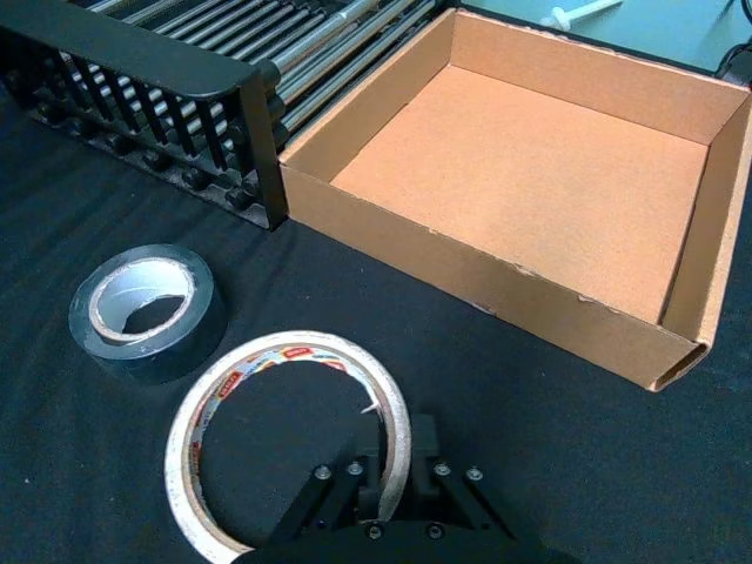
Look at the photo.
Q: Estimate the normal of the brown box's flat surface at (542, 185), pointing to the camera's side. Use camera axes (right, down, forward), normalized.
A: (0.00, -0.61, -0.79)
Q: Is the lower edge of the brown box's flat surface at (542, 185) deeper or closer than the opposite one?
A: Closer.
